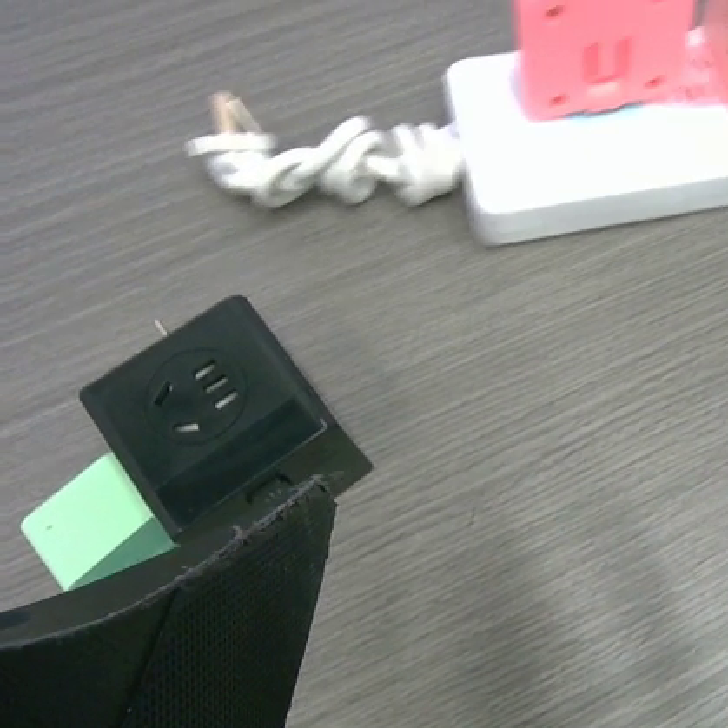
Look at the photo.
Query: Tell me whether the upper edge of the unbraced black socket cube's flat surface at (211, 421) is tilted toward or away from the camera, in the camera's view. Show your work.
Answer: Normal (right, down, forward): [-0.22, -0.37, -0.90]
Result: Away from the camera.
